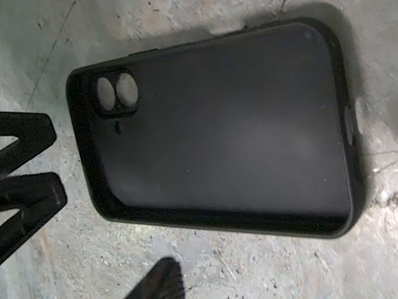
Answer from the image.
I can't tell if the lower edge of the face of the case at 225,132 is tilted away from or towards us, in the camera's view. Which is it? away
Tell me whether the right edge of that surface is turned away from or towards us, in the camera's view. towards
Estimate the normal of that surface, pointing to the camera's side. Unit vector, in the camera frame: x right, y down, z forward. x=-0.67, y=0.28, z=-0.69
